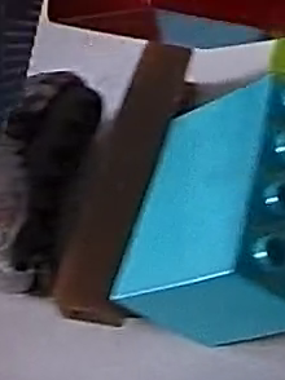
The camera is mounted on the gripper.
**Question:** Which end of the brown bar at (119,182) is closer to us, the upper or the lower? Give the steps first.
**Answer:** Ends: upper (171,43); lower (64,317)
Axis, lower to upper (right, down, forward): (0.28, -0.86, 0.43)
Result: the lower end

